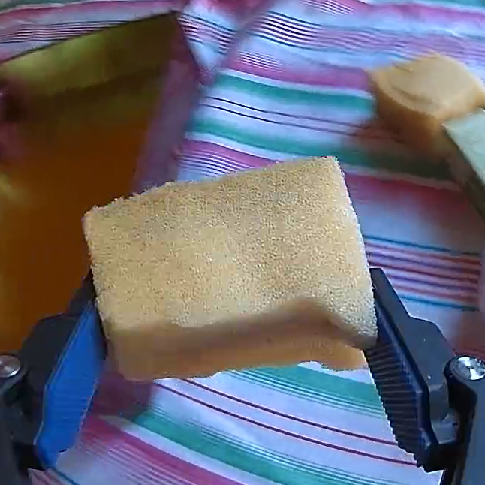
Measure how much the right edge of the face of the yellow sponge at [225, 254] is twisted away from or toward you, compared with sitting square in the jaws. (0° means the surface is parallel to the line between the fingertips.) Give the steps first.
Normal (right, down, forward): [-0.09, -0.50, -0.86]
Line between the fingertips: [1.00, 0.00, 0.02]
Result: 6° toward me.

